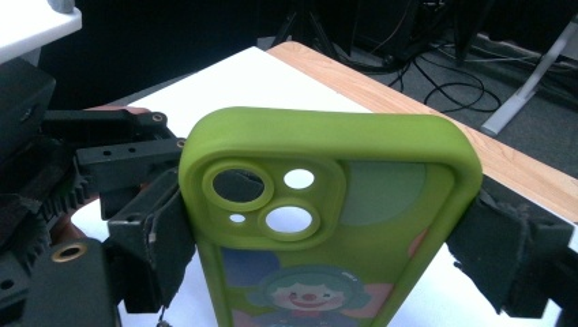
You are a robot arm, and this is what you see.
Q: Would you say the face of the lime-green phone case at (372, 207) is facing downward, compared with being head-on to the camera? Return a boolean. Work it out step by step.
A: Normal (right, down, forward): (0.01, 0.60, -0.80)
Result: True
